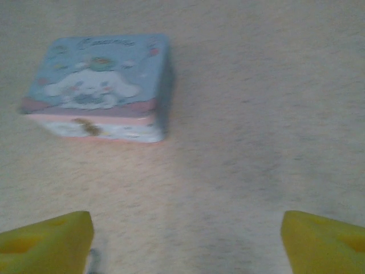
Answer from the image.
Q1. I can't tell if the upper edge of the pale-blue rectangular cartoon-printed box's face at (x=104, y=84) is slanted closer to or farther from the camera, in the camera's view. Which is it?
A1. Farther

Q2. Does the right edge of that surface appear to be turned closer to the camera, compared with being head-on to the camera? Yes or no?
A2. Yes

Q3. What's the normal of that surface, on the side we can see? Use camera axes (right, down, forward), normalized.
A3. x=-0.16, y=-0.42, z=-0.89

